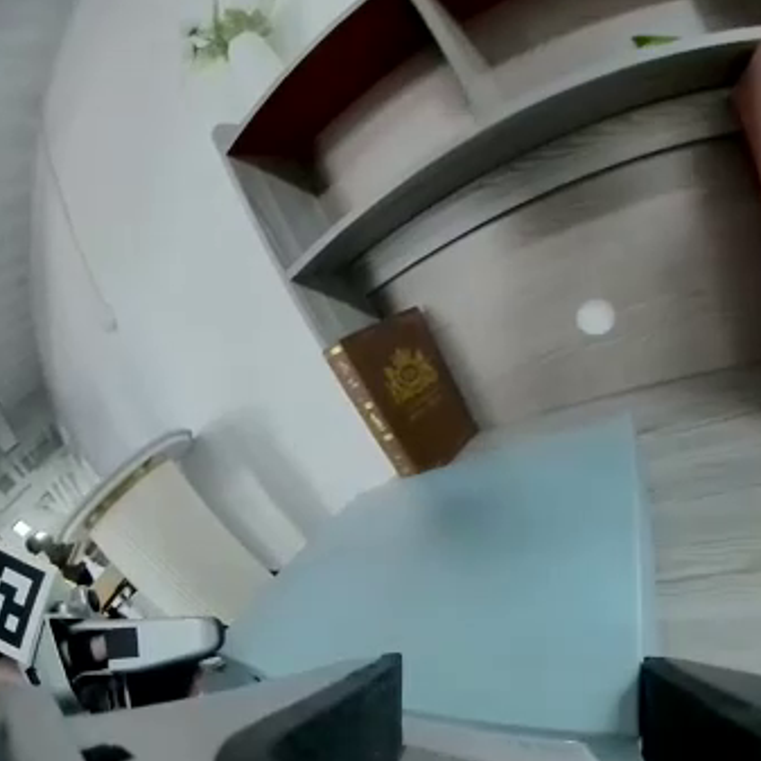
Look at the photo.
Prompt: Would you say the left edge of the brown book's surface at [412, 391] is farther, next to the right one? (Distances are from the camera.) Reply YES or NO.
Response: NO

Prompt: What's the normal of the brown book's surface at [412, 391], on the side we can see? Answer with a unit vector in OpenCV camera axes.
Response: x=0.55, y=-0.26, z=-0.79

